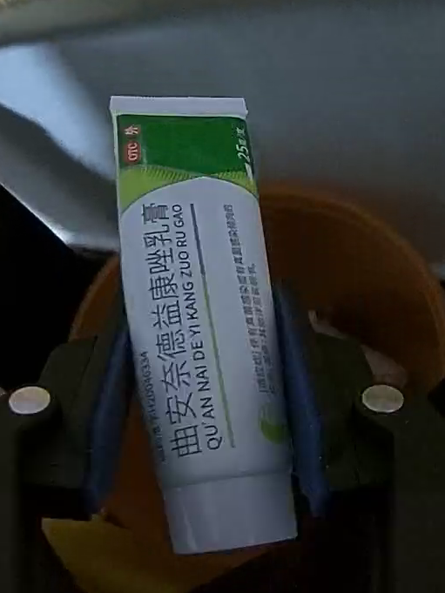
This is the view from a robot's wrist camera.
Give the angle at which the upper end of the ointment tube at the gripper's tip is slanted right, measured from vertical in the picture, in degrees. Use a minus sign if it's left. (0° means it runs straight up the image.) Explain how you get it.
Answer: Ends: upper [166, 90]; lower [241, 549]
Result: -9
